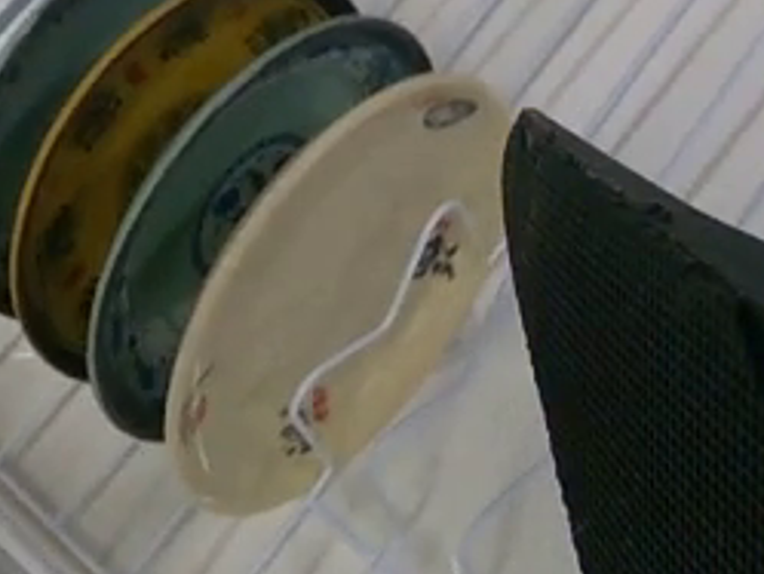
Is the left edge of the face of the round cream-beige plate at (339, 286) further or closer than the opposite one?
closer

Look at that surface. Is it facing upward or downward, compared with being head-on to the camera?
down

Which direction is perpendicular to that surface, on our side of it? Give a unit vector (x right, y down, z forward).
(0.74, 0.51, -0.43)

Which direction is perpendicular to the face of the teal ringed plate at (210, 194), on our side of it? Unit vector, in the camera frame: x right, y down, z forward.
(0.72, 0.49, -0.49)

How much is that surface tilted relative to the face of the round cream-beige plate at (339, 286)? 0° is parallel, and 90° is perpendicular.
3 degrees

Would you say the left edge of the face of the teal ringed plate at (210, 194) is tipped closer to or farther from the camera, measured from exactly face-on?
closer

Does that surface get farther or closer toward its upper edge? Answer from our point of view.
closer

